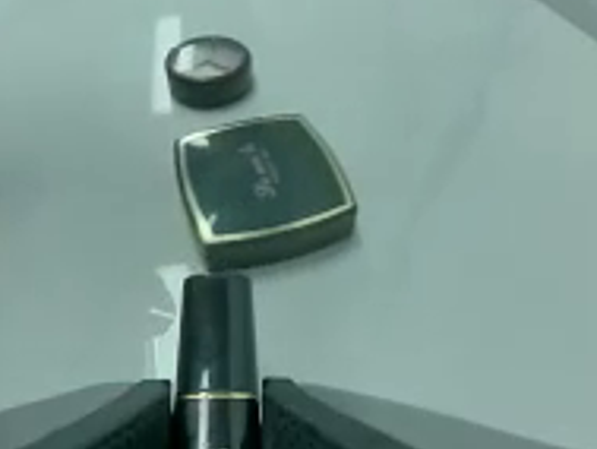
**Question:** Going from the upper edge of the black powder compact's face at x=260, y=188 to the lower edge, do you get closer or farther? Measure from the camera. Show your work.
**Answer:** Normal (right, down, forward): x=0.06, y=-0.59, z=-0.81
Result: Closer.

